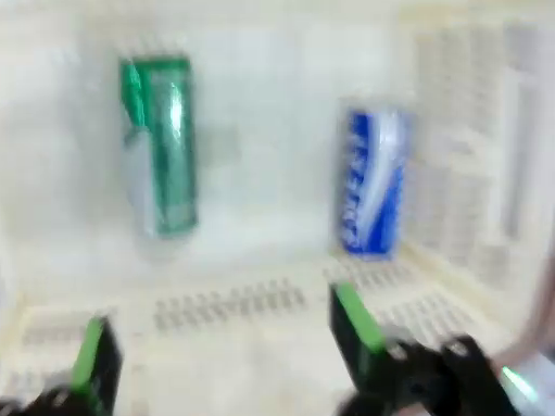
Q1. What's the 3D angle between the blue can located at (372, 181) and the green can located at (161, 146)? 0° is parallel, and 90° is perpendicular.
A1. 2 degrees.

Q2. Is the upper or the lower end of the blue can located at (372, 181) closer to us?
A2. The upper end.

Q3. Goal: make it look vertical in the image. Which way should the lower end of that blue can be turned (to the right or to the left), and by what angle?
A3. Turn it to the right by 6 degrees.

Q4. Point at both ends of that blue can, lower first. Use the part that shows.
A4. (361, 257) and (379, 105)

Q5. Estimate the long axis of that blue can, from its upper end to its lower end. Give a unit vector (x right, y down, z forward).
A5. x=-0.06, y=0.95, z=0.32

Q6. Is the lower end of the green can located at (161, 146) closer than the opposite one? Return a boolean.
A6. False

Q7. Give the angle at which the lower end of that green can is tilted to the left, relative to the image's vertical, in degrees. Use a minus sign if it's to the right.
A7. -3

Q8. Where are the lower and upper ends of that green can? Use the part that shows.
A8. (166, 236) and (158, 55)

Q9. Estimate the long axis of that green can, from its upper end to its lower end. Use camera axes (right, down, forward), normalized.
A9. x=-0.04, y=0.94, z=0.35

